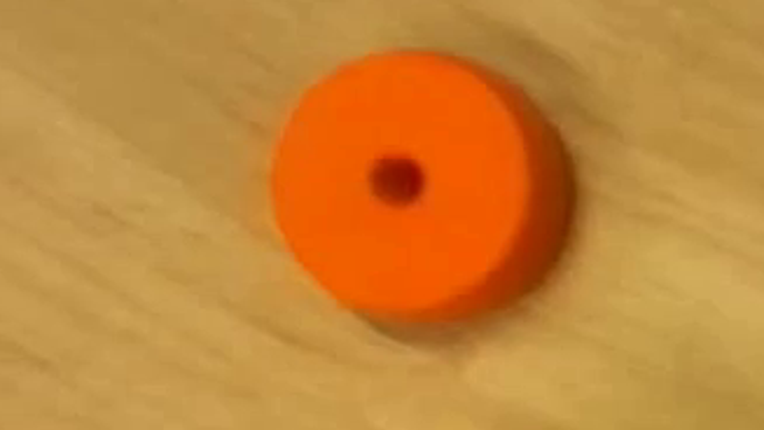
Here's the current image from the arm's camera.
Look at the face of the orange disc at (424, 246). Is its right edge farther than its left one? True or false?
False
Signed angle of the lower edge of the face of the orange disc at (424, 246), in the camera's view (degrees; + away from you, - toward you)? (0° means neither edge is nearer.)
-7
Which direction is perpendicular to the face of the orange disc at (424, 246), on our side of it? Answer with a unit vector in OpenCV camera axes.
x=-0.53, y=-0.13, z=-0.84
